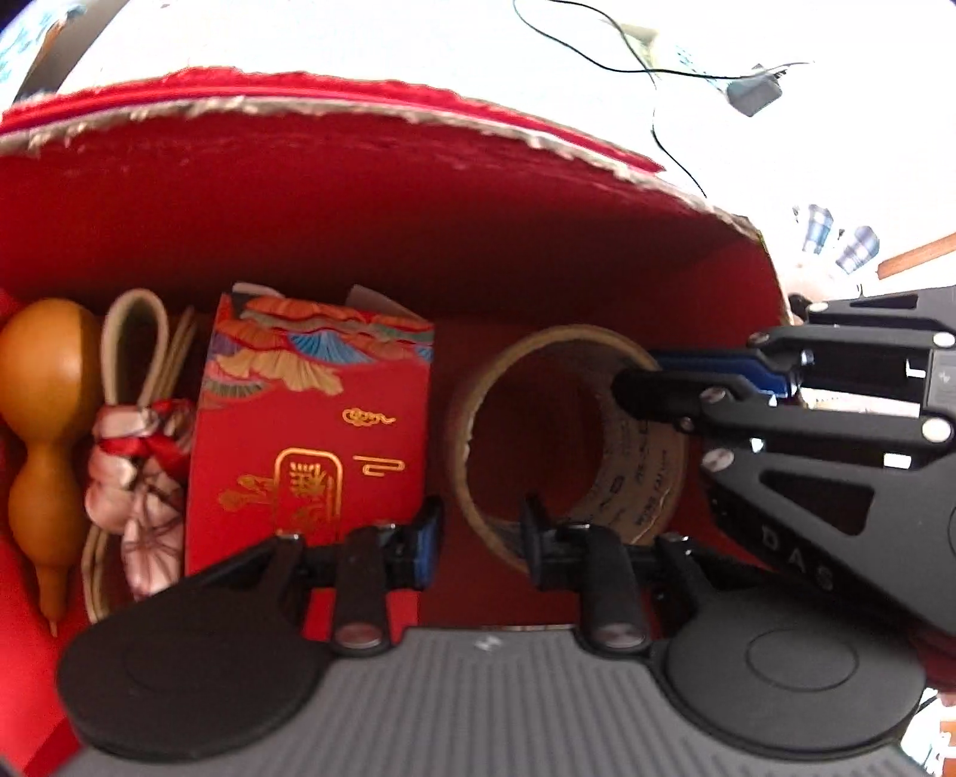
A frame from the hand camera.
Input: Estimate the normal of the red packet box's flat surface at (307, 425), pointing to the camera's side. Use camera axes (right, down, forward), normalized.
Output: x=0.42, y=-0.17, z=-0.89
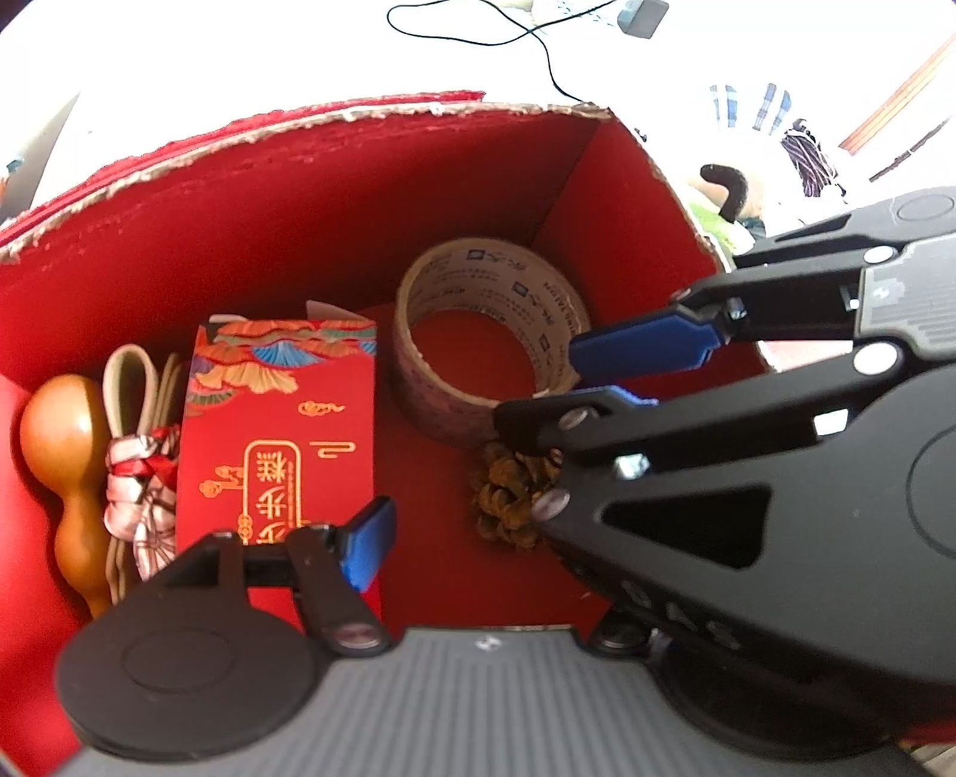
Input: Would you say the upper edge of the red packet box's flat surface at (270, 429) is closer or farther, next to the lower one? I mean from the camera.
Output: farther
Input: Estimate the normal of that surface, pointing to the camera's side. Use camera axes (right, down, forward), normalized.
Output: x=0.23, y=-0.35, z=-0.91
